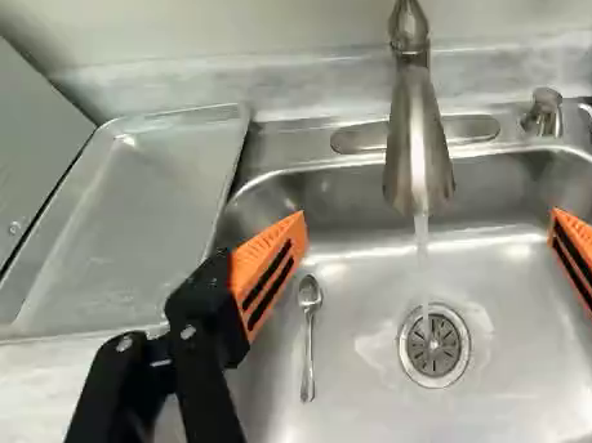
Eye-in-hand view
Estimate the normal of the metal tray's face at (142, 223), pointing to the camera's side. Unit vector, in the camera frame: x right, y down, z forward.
x=-0.34, y=-0.46, z=-0.82
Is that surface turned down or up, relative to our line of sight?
up
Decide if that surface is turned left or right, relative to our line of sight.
left
